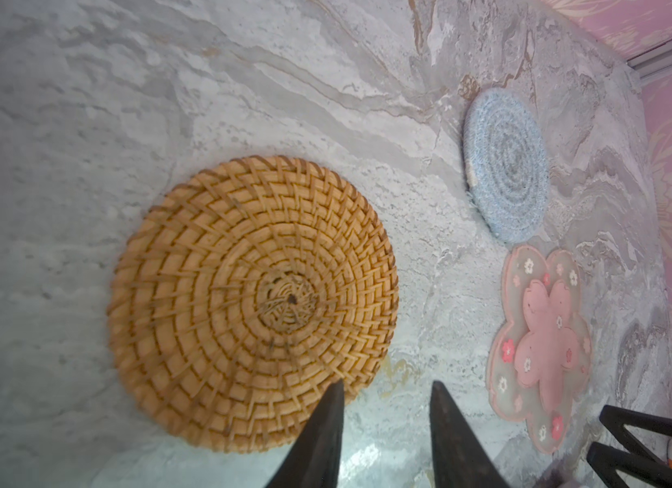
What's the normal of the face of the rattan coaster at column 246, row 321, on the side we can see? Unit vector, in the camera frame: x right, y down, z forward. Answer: [0.38, -0.06, -0.92]
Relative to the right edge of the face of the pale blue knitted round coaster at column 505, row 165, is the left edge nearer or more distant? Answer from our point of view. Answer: nearer
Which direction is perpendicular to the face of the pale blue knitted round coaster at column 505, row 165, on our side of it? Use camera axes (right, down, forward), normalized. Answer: [0.40, -0.07, -0.91]
